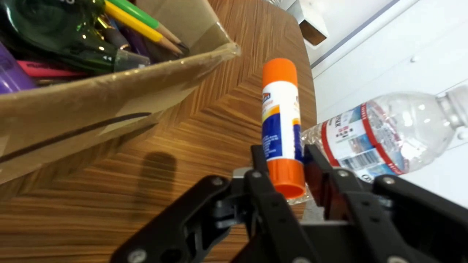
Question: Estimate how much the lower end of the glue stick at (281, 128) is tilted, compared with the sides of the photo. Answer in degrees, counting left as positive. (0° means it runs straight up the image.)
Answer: -2

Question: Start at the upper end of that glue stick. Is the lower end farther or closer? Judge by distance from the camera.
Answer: Closer

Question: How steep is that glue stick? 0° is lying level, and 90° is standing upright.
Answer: 3 degrees

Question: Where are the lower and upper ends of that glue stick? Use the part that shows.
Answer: (284, 198) and (278, 58)

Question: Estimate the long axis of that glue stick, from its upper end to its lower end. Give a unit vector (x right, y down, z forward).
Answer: [-0.06, 0.84, -0.54]

